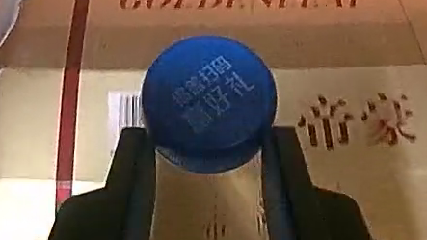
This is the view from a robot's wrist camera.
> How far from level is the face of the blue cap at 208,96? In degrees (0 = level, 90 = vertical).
11 deg
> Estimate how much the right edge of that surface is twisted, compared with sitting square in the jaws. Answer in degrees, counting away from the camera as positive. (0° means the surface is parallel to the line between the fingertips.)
1
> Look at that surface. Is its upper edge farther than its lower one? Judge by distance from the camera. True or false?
true
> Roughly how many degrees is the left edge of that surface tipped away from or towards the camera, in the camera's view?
towards the camera by 1 deg
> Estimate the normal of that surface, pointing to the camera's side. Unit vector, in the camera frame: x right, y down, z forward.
(0.03, -0.34, -0.94)
